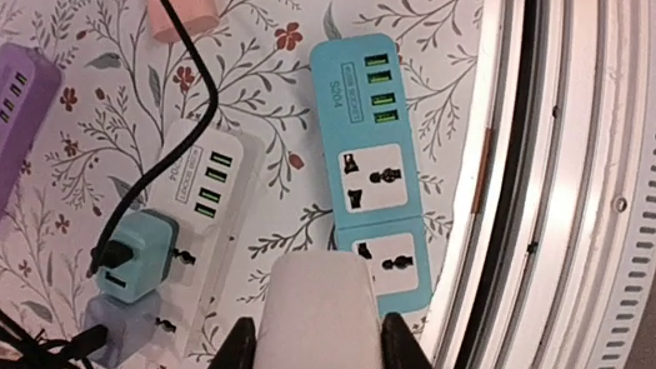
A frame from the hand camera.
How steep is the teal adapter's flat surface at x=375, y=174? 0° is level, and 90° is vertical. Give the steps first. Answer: Normal (right, down, forward): (-0.06, 0.10, -0.99)
Up: (-0.06, 0.10, -0.99)
Result: 0 degrees
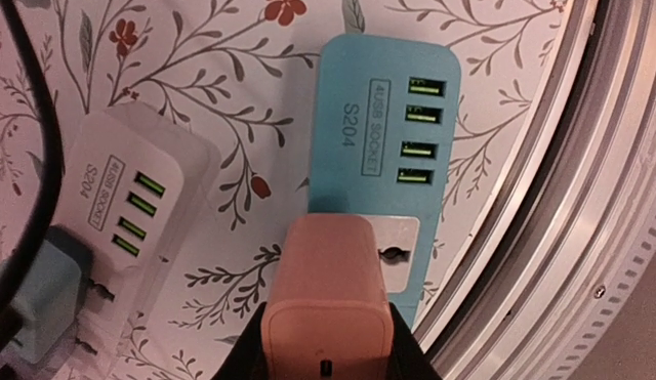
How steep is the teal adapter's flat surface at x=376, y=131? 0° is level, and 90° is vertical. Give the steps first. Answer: Normal (right, down, forward): (0.05, 0.34, -0.94)
Up: (0.04, 0.33, -0.94)
Result: 1 degree
